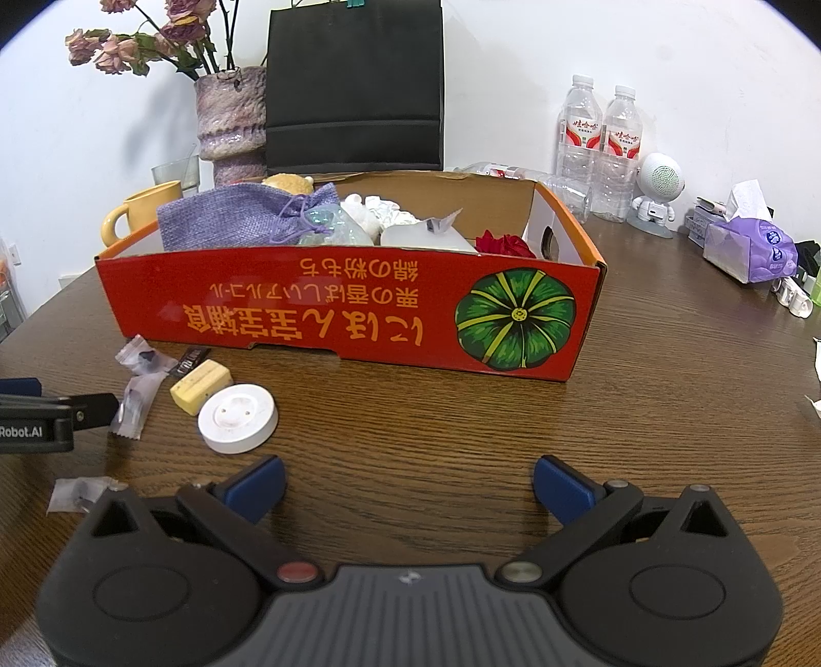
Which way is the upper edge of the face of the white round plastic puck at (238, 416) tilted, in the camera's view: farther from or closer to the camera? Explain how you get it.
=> Normal (right, down, forward): x=0.01, y=-0.83, z=-0.56
Result: Farther from the camera
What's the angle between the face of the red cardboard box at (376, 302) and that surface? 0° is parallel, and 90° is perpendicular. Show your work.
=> Normal (right, down, forward): x=-0.16, y=0.58, z=-0.80
Other normal: x=0.01, y=-0.83, z=-0.56
Result: 88 degrees
